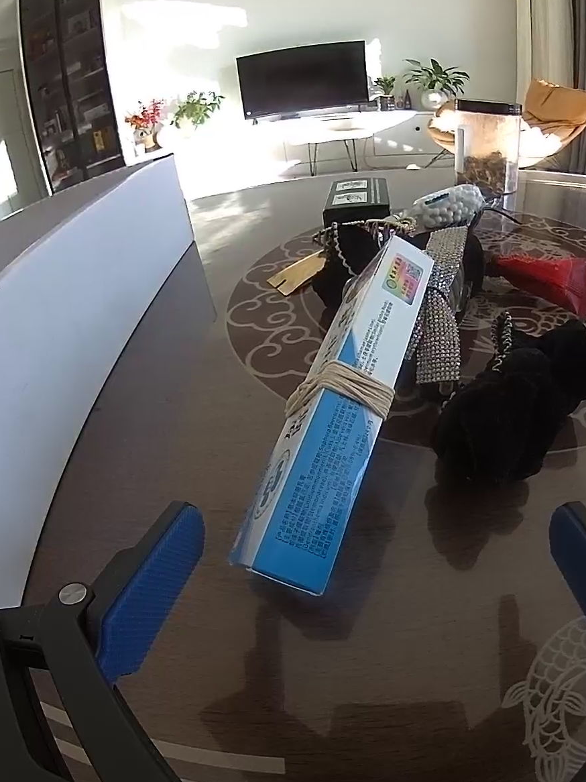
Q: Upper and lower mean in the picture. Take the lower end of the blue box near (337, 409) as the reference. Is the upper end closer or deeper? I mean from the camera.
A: Deeper.
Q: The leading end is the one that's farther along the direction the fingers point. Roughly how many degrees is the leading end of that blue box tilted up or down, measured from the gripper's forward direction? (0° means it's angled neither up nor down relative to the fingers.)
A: 43 degrees up.
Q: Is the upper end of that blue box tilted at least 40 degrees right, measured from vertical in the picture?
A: No.
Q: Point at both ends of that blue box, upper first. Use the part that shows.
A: (408, 239) and (269, 580)
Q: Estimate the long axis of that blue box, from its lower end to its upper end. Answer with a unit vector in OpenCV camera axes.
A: x=0.39, y=-0.81, z=0.44
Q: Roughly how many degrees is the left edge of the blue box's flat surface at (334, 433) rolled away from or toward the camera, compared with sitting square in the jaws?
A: 24 degrees toward.
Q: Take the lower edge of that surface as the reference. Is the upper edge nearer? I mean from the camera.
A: No.
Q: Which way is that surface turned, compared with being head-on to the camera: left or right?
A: Right.
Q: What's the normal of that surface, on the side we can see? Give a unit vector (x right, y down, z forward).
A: x=0.26, y=-0.37, z=-0.89
